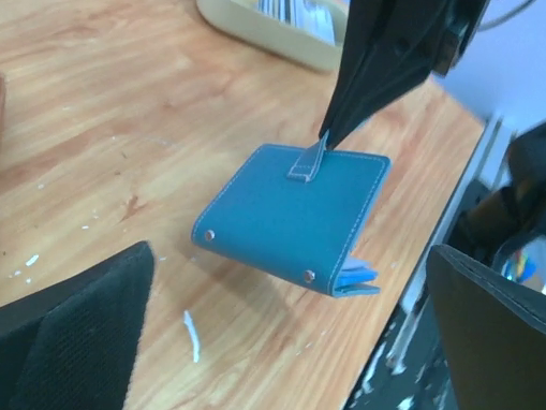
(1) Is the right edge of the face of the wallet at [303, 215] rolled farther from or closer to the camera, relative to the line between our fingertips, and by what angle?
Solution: closer by 23°
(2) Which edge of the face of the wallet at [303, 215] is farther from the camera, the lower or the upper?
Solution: upper
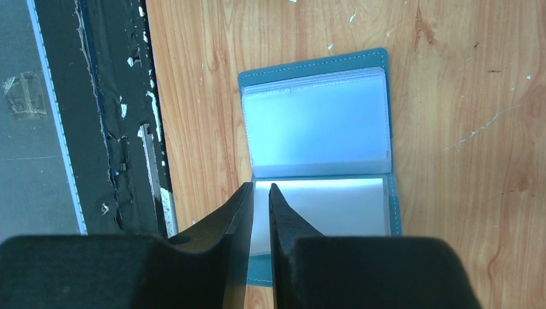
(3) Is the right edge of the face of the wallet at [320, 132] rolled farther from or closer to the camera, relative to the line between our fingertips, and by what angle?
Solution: closer by 17°
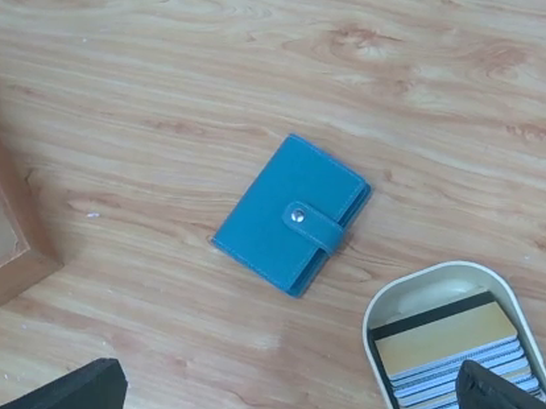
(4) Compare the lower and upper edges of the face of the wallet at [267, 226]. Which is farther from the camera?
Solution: upper
